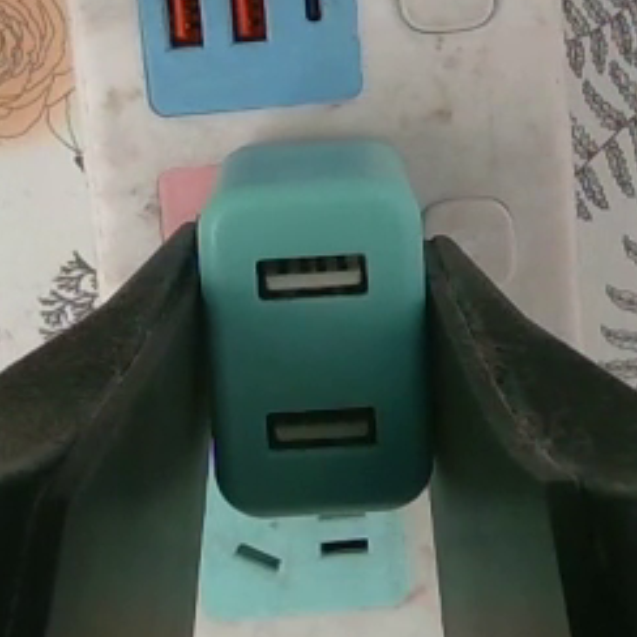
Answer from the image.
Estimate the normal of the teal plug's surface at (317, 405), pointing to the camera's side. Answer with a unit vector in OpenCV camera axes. (-0.01, 0.33, -0.94)
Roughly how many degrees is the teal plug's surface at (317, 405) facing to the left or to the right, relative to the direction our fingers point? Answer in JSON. {"direction": "none", "degrees": 0}
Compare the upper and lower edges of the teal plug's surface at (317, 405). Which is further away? the lower edge
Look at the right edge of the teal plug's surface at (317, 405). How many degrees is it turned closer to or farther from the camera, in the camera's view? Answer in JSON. {"direction": "closer", "degrees": 1}
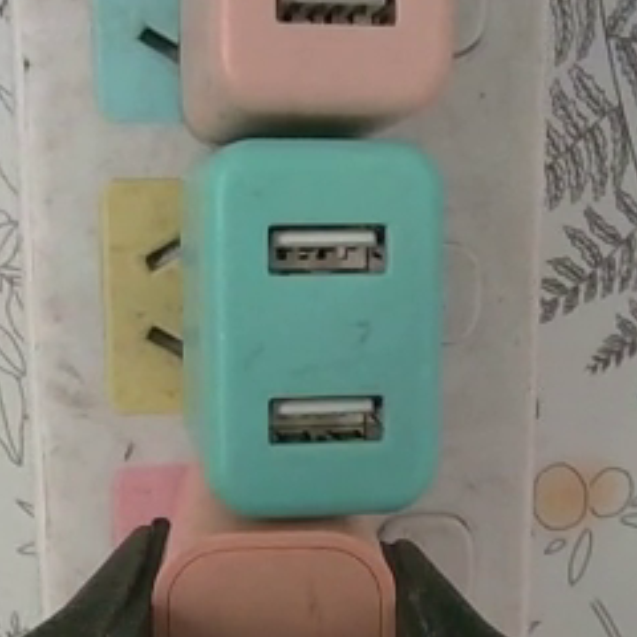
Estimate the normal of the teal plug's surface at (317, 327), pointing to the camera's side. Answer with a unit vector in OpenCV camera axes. (0.13, 0.09, -0.99)
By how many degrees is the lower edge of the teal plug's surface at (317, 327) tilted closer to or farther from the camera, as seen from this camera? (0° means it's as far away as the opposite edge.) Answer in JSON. {"direction": "farther", "degrees": 6}
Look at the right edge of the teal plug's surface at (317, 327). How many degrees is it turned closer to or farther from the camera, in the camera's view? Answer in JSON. {"direction": "farther", "degrees": 8}
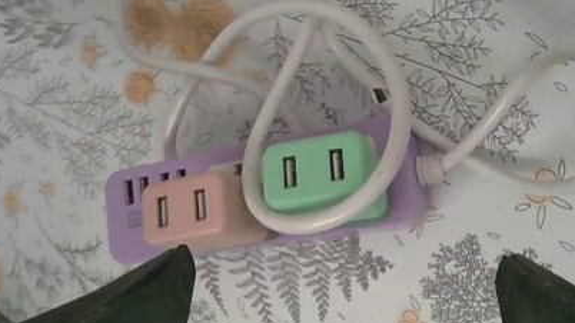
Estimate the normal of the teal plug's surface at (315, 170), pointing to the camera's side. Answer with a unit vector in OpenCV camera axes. (-0.37, -0.26, -0.89)
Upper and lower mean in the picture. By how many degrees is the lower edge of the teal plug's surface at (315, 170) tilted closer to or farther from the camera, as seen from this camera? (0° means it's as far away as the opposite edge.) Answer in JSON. {"direction": "closer", "degrees": 15}
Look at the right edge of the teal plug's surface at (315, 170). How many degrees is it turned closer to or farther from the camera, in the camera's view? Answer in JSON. {"direction": "closer", "degrees": 20}
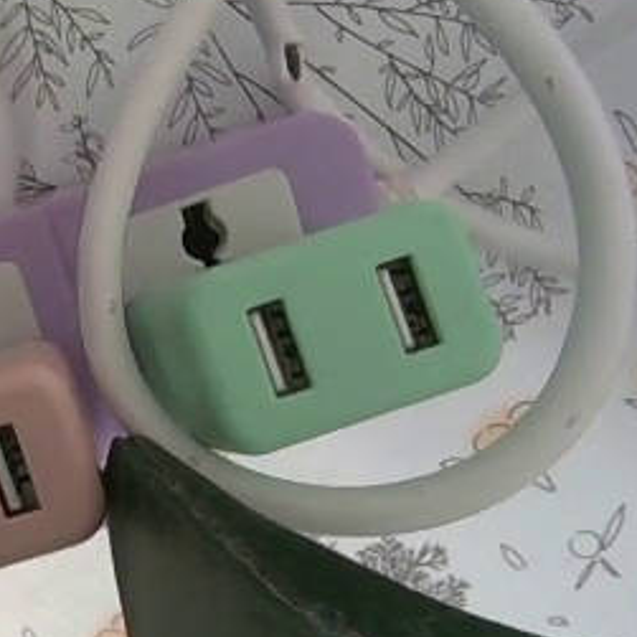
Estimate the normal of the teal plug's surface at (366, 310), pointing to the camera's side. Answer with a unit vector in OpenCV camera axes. (0.27, 0.21, -0.94)
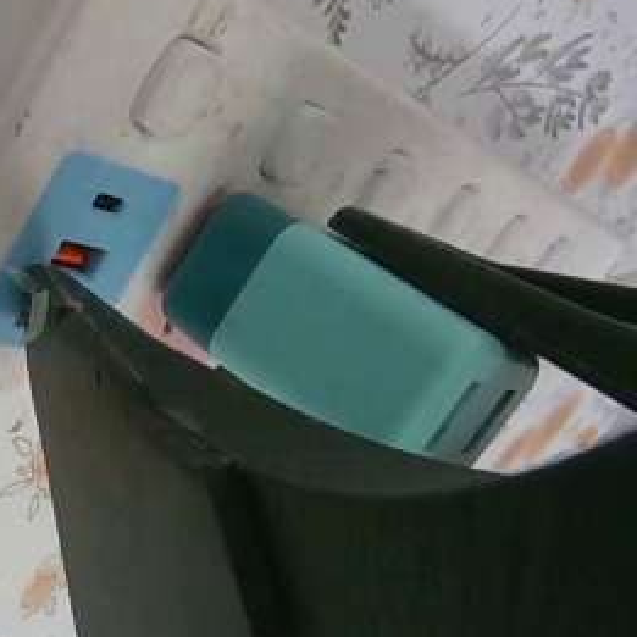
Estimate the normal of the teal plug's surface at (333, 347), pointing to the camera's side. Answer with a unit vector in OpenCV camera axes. (-0.40, -0.01, -0.92)
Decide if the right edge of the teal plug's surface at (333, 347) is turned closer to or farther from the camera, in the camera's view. closer
